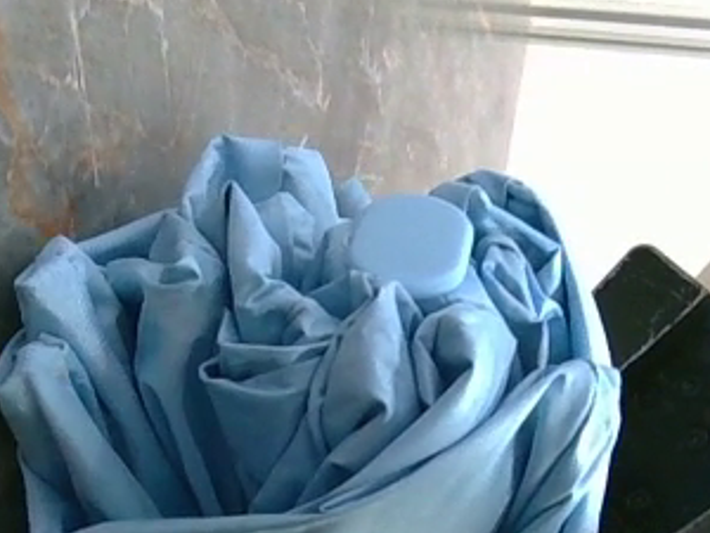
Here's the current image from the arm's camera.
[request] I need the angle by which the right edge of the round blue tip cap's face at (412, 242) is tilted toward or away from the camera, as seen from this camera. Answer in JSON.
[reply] {"direction": "away", "degrees": 3}
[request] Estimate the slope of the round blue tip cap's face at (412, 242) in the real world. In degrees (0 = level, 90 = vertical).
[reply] 84°
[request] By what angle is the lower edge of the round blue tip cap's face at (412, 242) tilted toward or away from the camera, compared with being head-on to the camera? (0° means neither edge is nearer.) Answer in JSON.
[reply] {"direction": "toward", "degrees": 41}
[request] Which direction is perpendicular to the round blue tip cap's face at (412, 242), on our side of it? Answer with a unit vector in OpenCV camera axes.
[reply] (-0.01, -0.64, -0.77)
